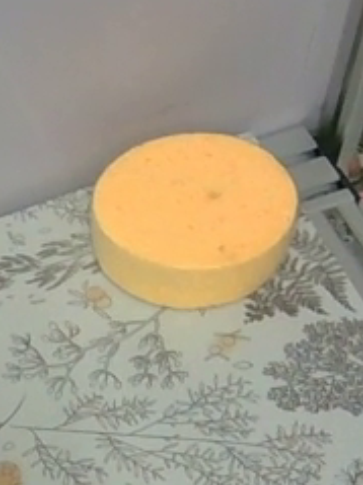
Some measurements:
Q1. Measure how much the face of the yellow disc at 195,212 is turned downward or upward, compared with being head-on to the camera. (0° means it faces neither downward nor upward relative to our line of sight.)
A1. Up by 40°.

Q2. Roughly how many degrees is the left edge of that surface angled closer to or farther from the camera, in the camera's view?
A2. Closer by 4°.

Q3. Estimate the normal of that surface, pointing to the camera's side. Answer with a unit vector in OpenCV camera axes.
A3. (0.05, -0.62, -0.78)

